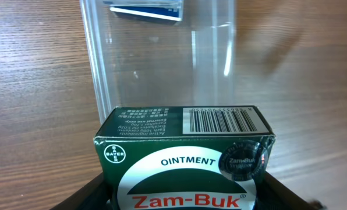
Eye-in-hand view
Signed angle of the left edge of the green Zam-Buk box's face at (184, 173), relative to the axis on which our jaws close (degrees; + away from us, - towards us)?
-1
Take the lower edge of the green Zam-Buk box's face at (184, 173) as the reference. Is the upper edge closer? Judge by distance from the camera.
yes
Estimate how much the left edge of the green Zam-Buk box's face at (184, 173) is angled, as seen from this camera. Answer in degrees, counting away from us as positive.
0
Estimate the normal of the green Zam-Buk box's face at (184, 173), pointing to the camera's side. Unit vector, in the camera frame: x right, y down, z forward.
(-0.06, 0.40, -0.92)
